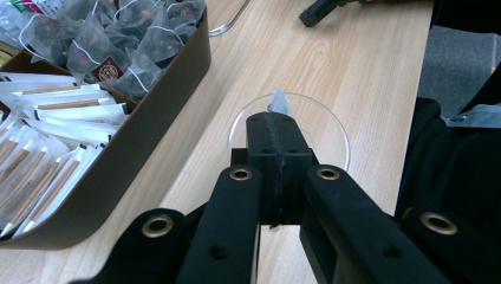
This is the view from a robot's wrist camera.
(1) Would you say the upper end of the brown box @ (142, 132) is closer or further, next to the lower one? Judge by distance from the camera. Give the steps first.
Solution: Ends: upper (219, 23); lower (48, 265)
Axis, lower to upper (right, down, forward): x=0.43, y=-0.83, z=0.35
Result: Further.
